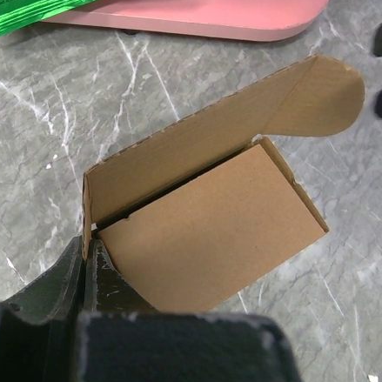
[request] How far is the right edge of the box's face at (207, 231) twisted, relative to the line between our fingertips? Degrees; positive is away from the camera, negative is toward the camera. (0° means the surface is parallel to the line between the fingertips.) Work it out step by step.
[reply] Normal (right, down, forward): x=0.29, y=-0.32, z=-0.90
Line between the fingertips: x=0.97, y=0.02, z=0.24
Result: 4
